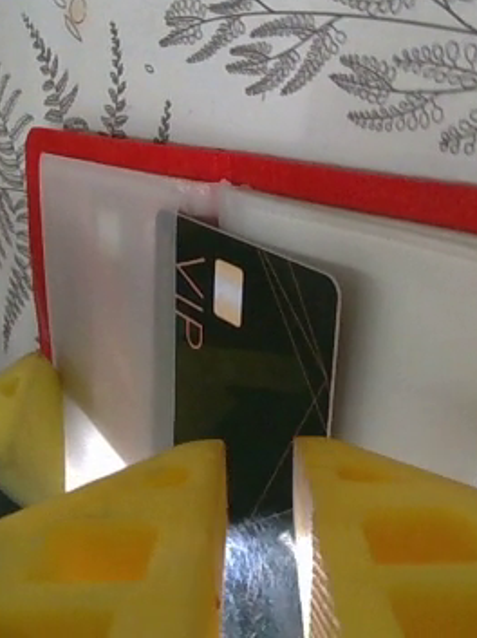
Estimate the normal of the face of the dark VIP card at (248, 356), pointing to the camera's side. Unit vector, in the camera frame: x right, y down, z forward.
x=-0.72, y=0.21, z=-0.66
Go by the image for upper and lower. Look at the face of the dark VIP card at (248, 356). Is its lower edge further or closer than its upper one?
further
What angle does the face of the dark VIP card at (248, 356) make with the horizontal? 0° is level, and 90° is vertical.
2°
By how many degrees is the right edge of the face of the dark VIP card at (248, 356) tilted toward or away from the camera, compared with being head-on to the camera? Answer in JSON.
{"direction": "toward", "degrees": 47}
